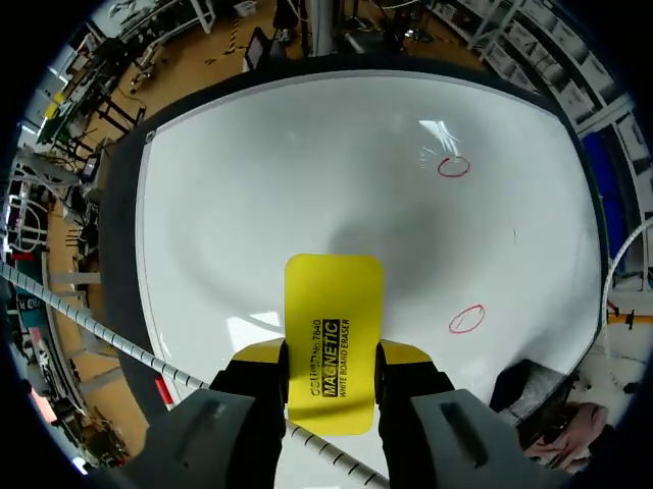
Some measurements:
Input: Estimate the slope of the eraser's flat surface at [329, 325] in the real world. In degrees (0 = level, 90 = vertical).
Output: 8 deg
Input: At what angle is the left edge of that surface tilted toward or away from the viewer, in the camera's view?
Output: 4 deg toward
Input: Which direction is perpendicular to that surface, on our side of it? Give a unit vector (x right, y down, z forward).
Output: (0.05, -0.24, -0.97)
